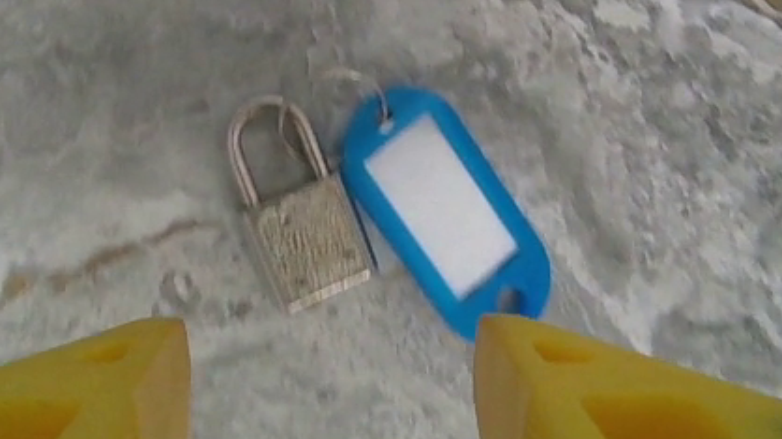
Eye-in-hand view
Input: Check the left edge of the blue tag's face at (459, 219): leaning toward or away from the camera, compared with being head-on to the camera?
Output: toward the camera
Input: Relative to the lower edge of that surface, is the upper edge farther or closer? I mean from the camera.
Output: closer
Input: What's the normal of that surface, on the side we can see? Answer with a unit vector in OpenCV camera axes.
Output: x=0.32, y=0.16, z=-0.93
